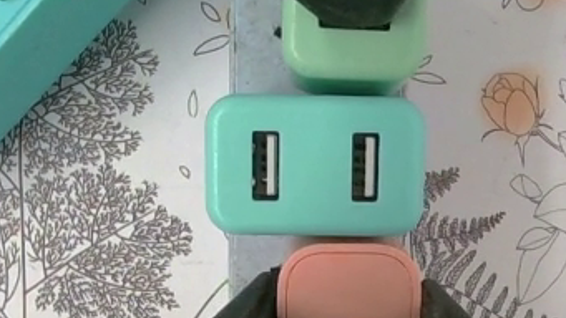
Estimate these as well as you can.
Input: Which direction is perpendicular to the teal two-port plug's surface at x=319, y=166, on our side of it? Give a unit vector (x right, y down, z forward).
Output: [-0.05, 0.04, -1.00]
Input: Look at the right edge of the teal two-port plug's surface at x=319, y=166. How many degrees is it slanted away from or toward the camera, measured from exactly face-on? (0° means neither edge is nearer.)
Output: 0°
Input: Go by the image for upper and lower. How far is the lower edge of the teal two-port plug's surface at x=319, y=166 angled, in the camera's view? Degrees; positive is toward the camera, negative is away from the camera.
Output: -3
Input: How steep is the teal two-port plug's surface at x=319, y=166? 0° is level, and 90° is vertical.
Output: 1°
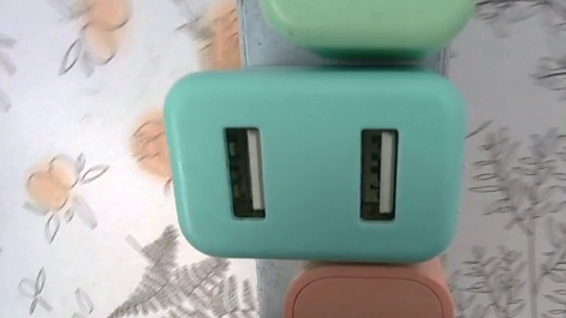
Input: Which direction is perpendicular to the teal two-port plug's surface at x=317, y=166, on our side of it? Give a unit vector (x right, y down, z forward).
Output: [-0.24, 0.17, -0.96]
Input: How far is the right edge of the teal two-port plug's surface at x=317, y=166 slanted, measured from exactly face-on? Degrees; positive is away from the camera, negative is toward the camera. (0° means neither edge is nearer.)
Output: -10
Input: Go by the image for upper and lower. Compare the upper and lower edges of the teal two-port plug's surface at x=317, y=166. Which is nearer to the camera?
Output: the upper edge
